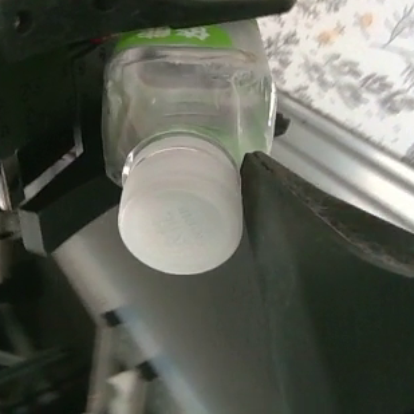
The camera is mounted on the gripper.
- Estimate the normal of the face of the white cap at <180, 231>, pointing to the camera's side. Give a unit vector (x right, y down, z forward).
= x=-0.02, y=0.53, z=-0.85
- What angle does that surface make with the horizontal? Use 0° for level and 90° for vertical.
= 50°
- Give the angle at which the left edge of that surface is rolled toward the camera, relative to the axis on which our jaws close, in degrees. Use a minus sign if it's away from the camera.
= -9
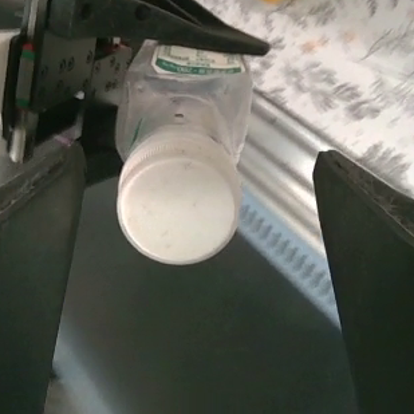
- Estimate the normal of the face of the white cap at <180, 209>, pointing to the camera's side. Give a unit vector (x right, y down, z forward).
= x=-0.03, y=0.37, z=-0.93
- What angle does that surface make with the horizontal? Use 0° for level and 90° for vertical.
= 42°
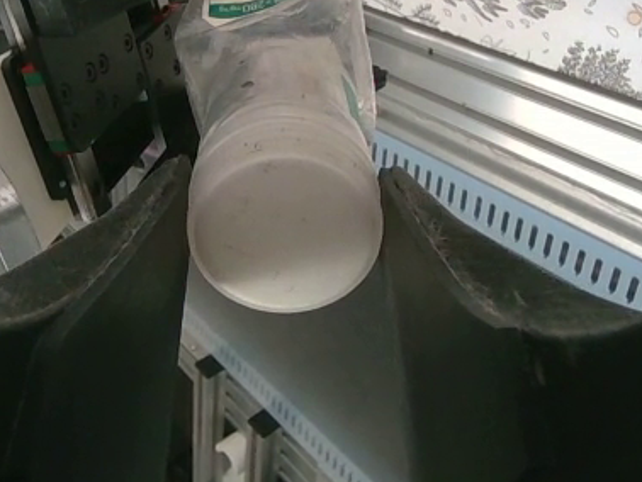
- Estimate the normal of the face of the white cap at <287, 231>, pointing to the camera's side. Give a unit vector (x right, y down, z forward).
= x=0.03, y=0.53, z=-0.85
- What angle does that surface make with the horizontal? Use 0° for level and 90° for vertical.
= 48°
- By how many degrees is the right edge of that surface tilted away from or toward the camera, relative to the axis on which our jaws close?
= 0°
